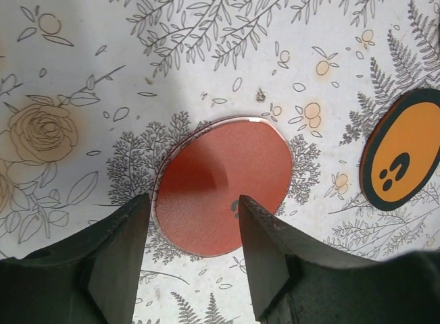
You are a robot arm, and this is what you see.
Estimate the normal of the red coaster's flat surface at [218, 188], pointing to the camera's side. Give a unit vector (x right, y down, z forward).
(0.39, 0.33, -0.86)
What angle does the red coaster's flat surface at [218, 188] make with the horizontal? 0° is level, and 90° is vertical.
1°.
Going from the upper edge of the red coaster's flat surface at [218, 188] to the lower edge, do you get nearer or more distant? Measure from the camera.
More distant.
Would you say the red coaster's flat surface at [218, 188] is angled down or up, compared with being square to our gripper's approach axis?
Up.
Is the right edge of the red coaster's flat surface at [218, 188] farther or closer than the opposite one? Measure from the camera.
Farther.
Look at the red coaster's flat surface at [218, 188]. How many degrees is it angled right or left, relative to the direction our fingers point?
Right by 21°.
